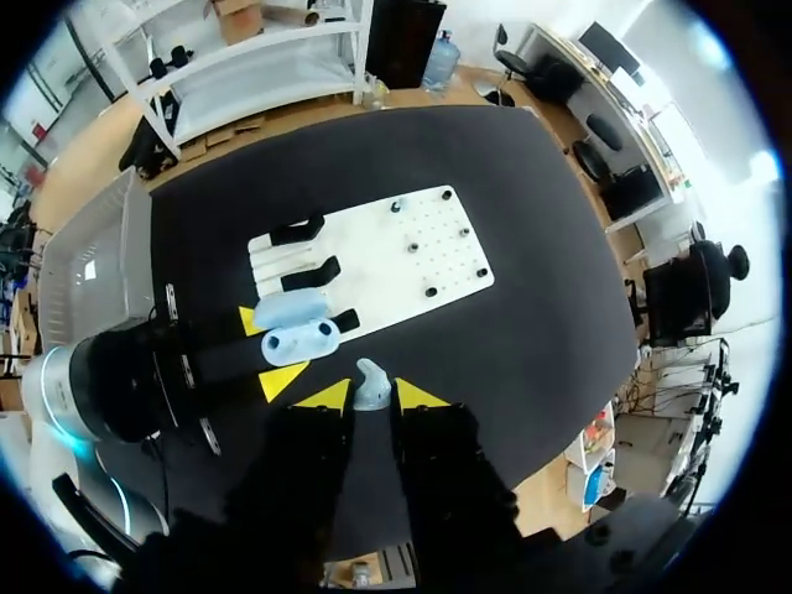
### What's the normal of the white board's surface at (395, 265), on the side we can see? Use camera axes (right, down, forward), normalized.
[0.20, -0.17, -0.97]

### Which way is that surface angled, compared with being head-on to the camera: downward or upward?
Up.

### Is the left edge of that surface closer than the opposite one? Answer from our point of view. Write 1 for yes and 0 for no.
1

